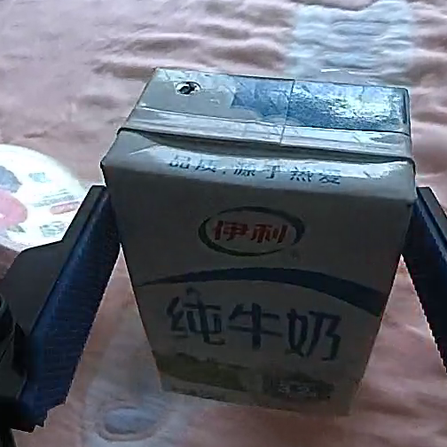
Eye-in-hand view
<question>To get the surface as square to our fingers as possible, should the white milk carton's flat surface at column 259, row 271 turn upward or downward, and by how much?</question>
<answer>turn it up by 11 degrees</answer>
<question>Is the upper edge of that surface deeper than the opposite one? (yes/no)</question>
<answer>no</answer>
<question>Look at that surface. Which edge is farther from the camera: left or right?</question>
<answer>left</answer>
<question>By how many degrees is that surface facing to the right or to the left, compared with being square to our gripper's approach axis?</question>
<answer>left by 8 degrees</answer>
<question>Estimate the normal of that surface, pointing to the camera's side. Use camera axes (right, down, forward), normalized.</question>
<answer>x=-0.19, y=0.68, z=-0.71</answer>
